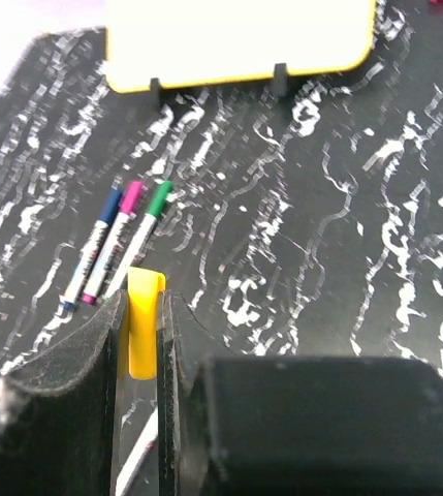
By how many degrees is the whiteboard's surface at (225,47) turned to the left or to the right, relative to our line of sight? 27° to the left
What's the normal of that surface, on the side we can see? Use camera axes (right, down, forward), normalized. (-0.42, 0.06, -0.91)
